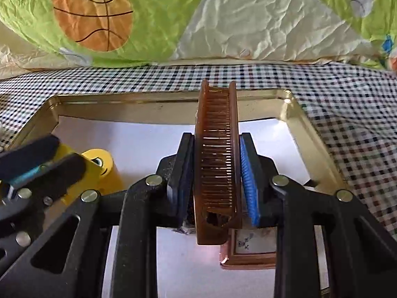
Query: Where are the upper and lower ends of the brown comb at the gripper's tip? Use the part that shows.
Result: x=217, y=80 and x=219, y=245
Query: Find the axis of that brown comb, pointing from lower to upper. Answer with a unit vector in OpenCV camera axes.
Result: (0.04, -0.91, 0.42)
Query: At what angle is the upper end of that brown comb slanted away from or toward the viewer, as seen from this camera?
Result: 25° away from the viewer
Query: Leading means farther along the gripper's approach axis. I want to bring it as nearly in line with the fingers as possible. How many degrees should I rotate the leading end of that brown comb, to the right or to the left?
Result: 0°
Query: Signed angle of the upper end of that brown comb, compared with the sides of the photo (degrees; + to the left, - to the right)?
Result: 1
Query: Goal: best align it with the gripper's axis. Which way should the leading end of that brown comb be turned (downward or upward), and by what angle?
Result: turn it 33° downward
